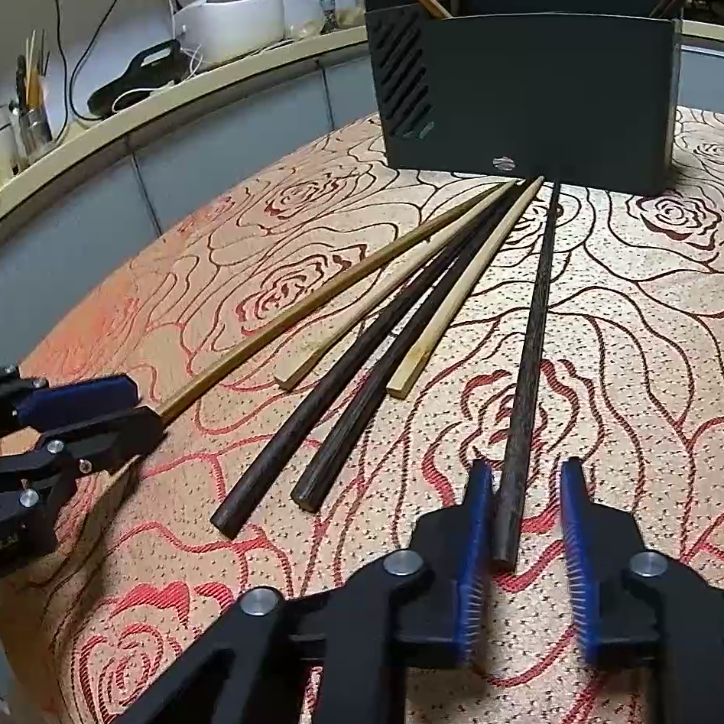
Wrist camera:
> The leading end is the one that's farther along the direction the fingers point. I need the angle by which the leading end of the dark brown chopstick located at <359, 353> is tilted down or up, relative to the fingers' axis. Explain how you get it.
Ends: upper <518, 188>; lower <218, 530>
Axis, lower to upper (right, down, forward): [0.57, -0.65, 0.51]
Fingers: [0.33, -0.26, 0.91]
Result: 29 deg up.
